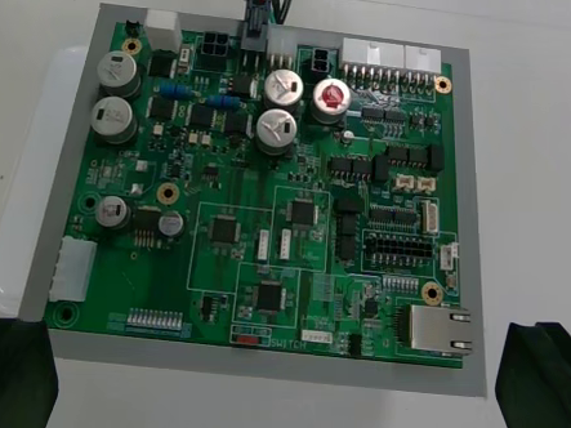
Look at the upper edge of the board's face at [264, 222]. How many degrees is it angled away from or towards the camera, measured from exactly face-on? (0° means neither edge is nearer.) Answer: 8° away from the camera
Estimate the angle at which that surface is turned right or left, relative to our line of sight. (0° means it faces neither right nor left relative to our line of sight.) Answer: 3° right
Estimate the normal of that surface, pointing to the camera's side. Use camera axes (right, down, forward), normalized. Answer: x=0.09, y=-0.15, z=-0.99
